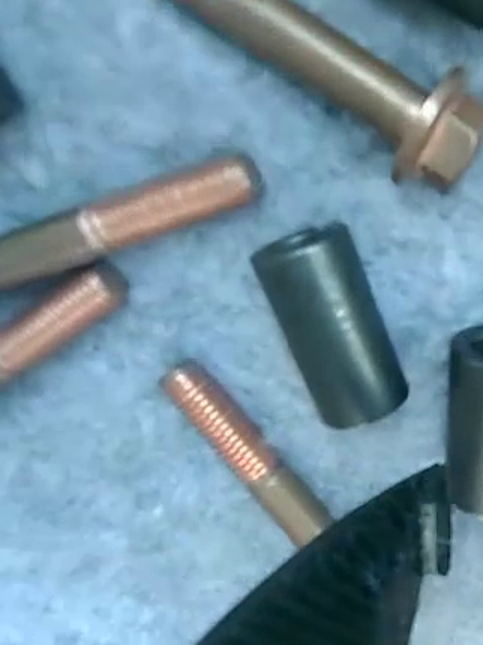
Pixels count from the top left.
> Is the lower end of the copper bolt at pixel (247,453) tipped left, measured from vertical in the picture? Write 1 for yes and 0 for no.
0
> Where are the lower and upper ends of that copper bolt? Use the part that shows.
(316,536) and (176,366)
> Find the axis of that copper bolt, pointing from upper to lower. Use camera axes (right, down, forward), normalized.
x=0.58, y=0.81, z=0.07
